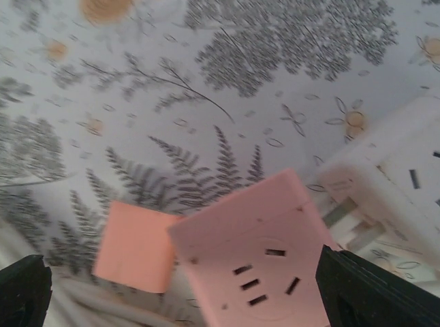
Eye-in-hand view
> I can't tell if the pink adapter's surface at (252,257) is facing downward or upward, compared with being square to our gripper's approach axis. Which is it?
up
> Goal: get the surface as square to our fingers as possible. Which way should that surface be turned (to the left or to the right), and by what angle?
turn it 6° right
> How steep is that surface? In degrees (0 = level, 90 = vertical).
4°
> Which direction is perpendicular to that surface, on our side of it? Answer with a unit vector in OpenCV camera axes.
x=-0.01, y=-0.08, z=-1.00
